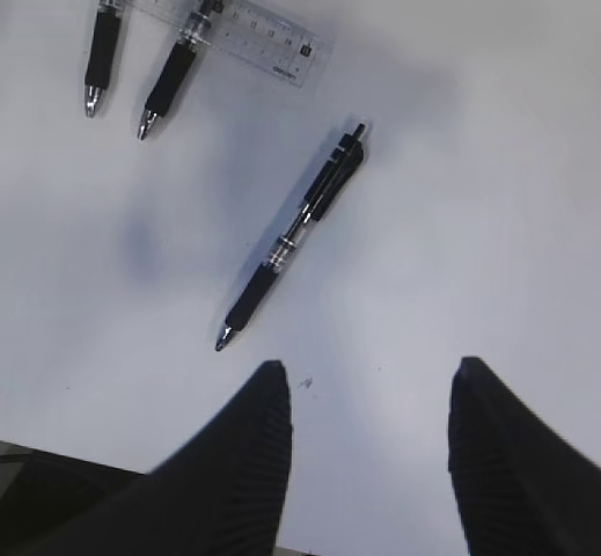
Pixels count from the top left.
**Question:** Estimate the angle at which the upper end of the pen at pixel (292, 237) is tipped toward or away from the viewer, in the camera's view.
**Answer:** toward by 7 deg

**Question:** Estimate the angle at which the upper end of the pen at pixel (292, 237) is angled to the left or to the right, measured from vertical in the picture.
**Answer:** right by 34 deg

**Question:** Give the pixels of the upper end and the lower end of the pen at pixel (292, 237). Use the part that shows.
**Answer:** (367, 127) and (215, 349)

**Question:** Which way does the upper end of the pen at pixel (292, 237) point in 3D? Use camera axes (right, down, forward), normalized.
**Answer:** [0.56, -0.81, -0.16]

